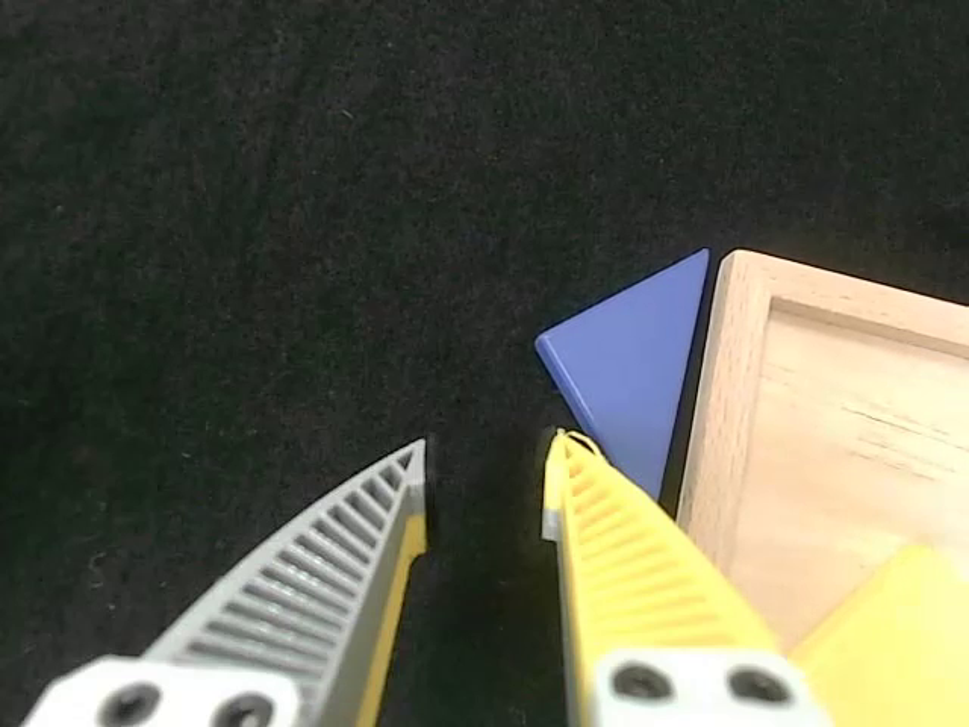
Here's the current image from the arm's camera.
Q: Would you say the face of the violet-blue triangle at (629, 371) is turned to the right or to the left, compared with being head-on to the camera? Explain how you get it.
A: Normal (right, down, forward): [0.09, -0.21, -0.97]
Result: To the right
